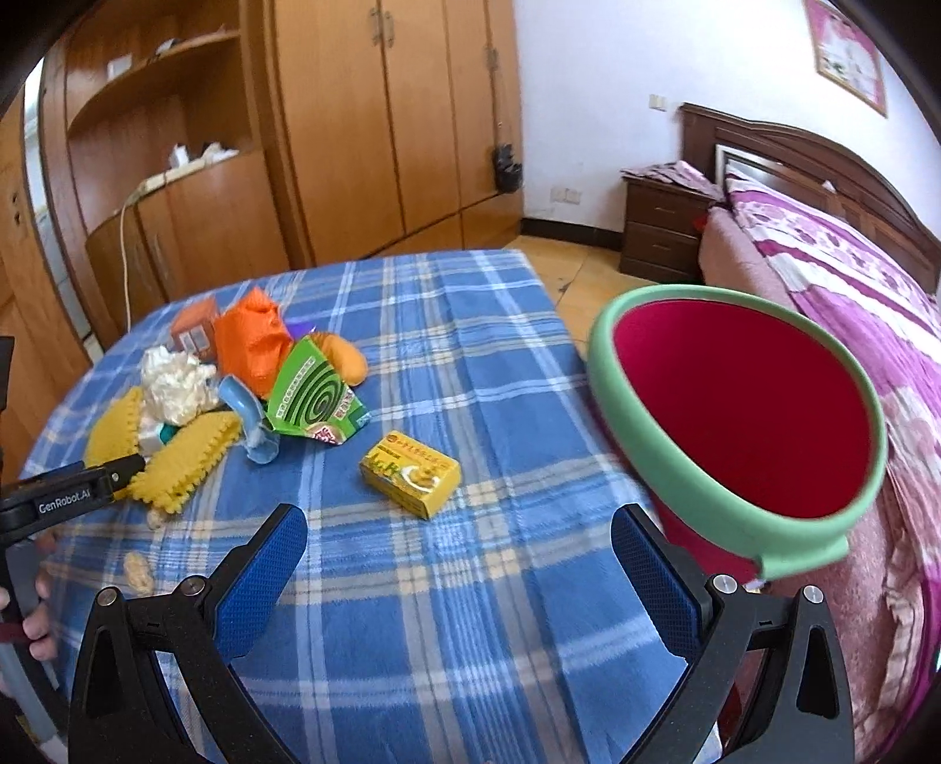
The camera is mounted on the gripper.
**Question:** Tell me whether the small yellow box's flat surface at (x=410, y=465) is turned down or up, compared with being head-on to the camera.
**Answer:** Up.

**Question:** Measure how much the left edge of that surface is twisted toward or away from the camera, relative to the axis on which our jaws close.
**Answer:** 3 deg away.

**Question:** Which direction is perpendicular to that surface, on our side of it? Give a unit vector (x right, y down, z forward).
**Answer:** [-0.03, -0.78, -0.62]

